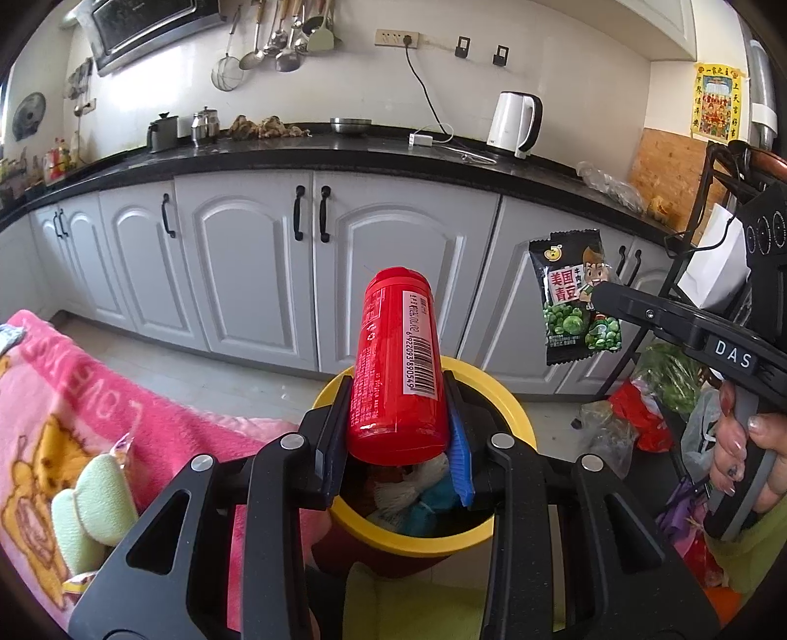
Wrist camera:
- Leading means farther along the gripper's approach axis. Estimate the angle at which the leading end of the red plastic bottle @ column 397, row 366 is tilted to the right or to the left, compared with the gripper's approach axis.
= 0 deg
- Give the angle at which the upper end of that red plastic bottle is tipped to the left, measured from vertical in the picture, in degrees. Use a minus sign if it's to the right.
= 1
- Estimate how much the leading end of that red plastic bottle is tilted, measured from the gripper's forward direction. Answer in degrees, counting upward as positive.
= 25
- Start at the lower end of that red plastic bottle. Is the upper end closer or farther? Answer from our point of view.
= farther
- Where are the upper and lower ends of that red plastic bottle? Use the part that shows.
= column 395, row 267 and column 398, row 466
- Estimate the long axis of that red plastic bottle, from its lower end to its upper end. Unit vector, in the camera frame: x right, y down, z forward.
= x=0.00, y=-0.66, z=0.75
